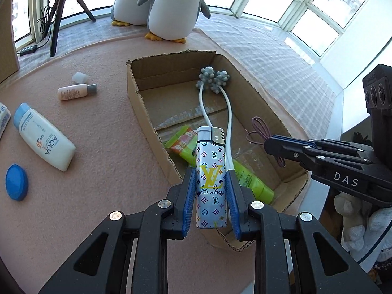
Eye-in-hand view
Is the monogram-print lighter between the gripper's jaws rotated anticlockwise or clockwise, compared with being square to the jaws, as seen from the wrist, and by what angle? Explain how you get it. Ends: upper 209,126; lower 211,228
Axis, lower to upper (right, down, forward): x=0.01, y=-0.94, z=0.35
Fingers: x=0.07, y=-0.36, z=0.93
Result: 2 degrees anticlockwise.
